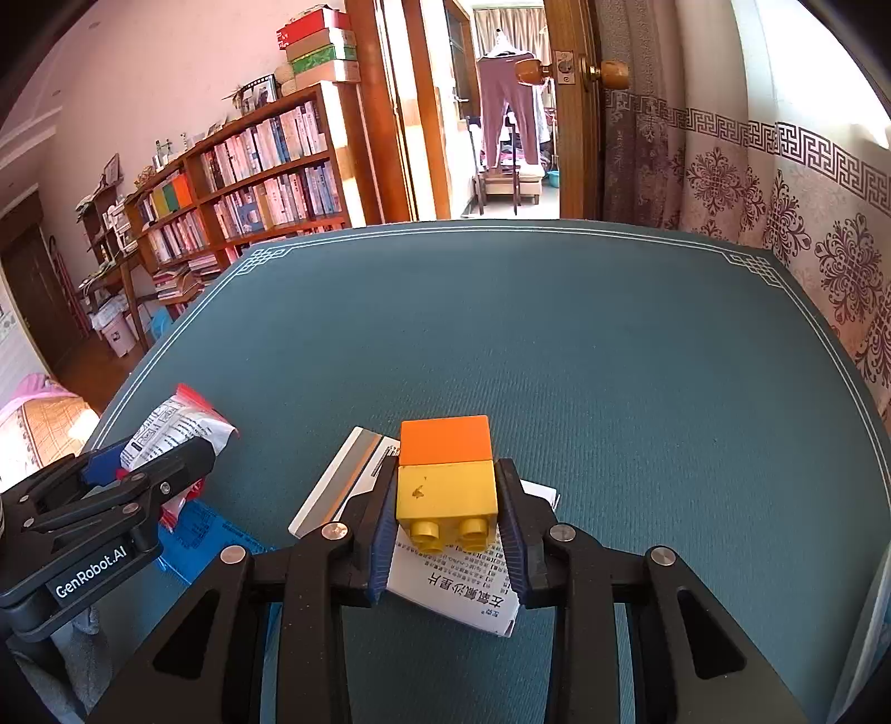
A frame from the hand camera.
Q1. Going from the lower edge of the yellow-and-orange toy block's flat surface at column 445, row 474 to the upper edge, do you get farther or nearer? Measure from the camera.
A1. farther

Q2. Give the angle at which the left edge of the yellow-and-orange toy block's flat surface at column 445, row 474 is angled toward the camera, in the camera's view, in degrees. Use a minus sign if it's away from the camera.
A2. -5

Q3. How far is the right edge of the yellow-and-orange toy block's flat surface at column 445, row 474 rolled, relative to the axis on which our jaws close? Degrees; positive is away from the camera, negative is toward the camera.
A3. -4

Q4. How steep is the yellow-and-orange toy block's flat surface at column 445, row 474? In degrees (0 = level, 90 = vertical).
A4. 4°

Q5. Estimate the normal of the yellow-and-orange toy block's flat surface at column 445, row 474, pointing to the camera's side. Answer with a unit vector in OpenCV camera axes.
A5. x=-0.07, y=-0.69, z=-0.72

